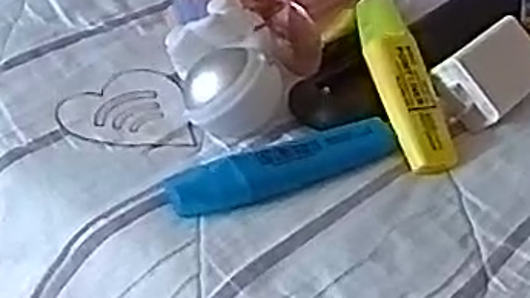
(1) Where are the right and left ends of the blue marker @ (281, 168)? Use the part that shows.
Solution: (393, 131) and (167, 199)
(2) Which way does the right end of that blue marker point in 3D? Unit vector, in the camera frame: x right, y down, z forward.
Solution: [0.89, -0.28, 0.35]
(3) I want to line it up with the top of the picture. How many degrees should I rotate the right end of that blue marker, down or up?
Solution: Turn it down by 17 degrees
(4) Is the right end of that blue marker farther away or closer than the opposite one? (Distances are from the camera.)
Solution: Farther away
